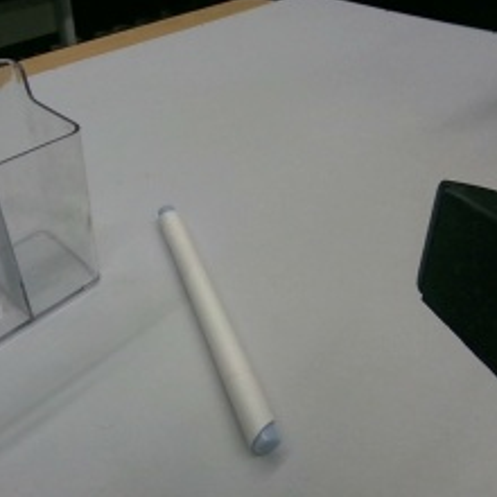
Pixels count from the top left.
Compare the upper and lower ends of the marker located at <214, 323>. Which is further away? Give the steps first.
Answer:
Ends: lower <270, 451>; upper <164, 207>
Axis, upper to lower (right, down, forward): [0.37, 0.63, -0.69]
Result: upper
